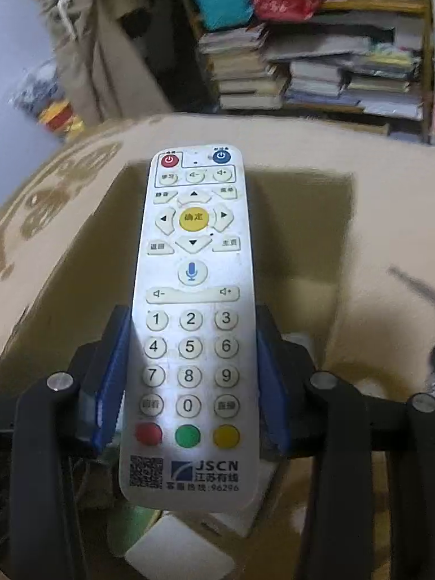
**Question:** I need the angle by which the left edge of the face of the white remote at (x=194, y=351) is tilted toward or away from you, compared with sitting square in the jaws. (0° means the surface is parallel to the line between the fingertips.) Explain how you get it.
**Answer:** Normal (right, down, forward): (0.00, -0.40, -0.92)
Line between the fingertips: (1.00, -0.01, 0.08)
Result: 4 degrees away

